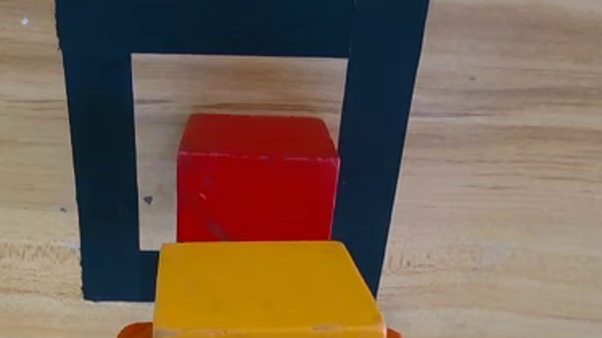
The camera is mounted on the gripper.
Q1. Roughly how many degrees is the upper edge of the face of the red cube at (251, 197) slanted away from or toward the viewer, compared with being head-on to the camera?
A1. 20 deg toward

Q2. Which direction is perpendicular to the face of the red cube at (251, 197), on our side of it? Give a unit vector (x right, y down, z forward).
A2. (0.07, 0.30, -0.95)

